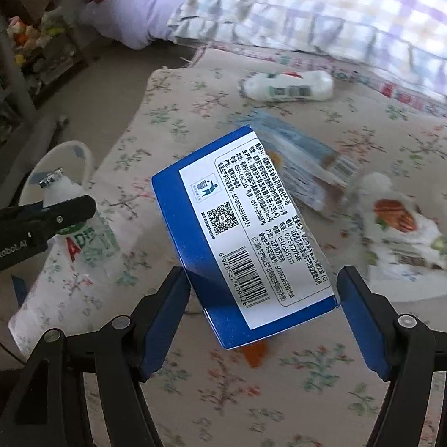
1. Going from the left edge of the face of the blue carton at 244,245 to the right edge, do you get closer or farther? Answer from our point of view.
Closer
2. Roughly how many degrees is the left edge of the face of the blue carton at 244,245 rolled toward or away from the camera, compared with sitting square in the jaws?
Away from the camera by 10°
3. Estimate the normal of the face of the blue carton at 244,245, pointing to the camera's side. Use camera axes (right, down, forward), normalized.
x=-0.32, y=-0.06, z=-0.95
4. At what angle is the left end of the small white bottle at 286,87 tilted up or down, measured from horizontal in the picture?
Down by 2°
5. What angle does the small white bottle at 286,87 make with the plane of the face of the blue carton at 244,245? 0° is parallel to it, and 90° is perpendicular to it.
1°
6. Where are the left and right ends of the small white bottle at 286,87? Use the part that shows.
238,90 and 333,86
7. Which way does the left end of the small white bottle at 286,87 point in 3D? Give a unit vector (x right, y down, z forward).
x=-0.95, y=-0.02, z=0.31
